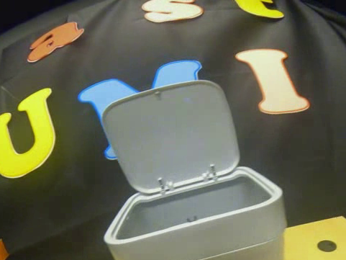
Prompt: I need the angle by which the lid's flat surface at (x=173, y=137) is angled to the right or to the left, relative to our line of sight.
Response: right by 1°

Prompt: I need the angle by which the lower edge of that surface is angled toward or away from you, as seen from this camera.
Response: away by 5°

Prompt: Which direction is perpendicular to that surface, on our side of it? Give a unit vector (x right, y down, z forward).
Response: x=0.01, y=0.05, z=-1.00

